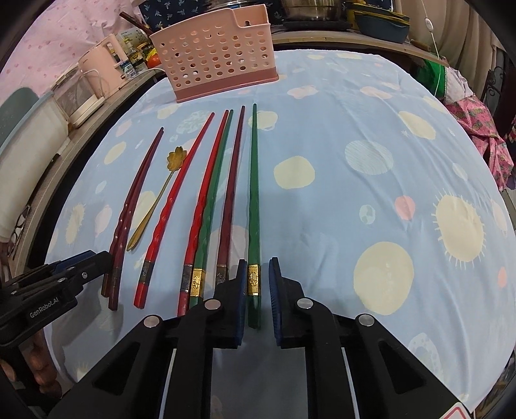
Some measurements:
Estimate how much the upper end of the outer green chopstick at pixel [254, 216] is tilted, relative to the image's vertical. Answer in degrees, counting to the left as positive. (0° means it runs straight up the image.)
0
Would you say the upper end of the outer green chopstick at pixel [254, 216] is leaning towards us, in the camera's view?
no
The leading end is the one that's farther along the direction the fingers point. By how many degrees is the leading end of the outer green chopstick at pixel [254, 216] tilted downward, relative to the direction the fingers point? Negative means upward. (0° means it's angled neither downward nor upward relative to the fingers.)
-44
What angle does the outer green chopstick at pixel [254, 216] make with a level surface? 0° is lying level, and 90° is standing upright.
0 degrees
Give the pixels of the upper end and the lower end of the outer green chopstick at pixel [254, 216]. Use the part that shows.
[254, 103] and [254, 329]
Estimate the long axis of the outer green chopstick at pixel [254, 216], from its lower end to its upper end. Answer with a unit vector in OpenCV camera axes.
x=-0.01, y=-0.84, z=0.54
